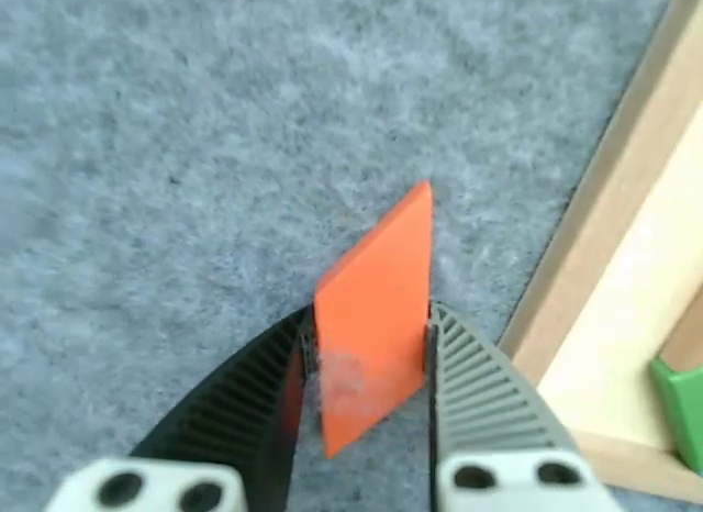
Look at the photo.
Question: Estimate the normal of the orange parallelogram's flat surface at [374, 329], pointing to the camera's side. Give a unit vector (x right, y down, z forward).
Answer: x=-0.02, y=0.37, z=-0.93

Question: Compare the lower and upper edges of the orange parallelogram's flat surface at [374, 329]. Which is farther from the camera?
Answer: The lower edge

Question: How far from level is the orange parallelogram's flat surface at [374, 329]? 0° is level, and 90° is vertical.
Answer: 1 deg

